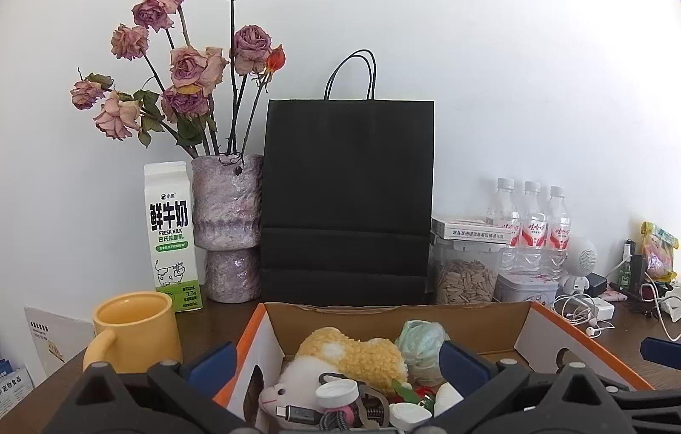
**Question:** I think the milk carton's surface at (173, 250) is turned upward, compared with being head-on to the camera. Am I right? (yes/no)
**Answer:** No.

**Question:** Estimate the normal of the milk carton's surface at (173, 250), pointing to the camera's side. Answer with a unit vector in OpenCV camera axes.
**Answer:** [0.57, 0.10, -0.82]

